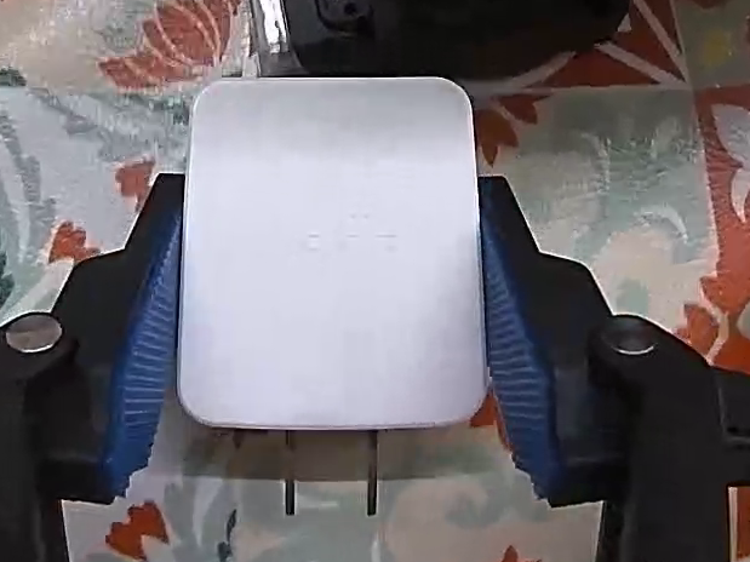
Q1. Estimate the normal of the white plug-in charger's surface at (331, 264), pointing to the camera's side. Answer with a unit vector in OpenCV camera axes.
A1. [0.07, -0.07, -0.99]

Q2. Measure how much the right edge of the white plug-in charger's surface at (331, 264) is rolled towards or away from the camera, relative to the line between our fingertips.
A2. 0 deg

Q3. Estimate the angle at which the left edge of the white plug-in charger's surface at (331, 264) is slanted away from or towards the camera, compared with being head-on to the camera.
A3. 1 deg towards

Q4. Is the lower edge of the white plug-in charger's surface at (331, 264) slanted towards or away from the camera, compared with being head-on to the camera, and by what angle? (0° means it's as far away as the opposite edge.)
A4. 6 deg towards

